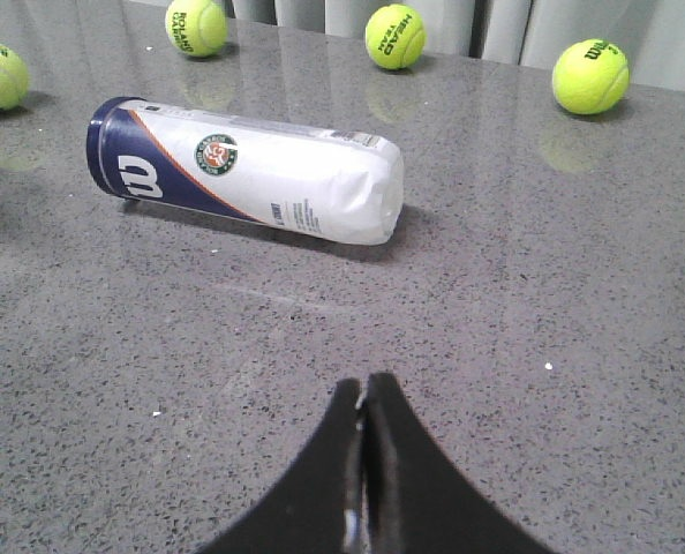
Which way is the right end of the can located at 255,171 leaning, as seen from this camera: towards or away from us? towards us
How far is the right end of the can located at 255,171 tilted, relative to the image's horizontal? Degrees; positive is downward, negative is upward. 10
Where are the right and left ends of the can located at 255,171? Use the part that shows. 403,197 and 86,142
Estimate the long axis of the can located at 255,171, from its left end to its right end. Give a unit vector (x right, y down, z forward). (0.94, 0.20, -0.28)
